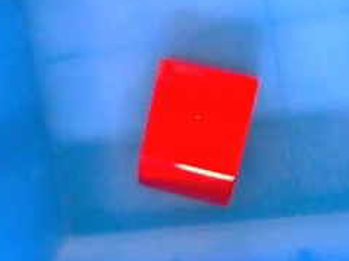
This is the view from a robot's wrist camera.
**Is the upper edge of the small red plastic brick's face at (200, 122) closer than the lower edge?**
Yes.

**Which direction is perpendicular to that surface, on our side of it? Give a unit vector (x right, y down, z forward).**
[-0.11, 0.18, -0.98]

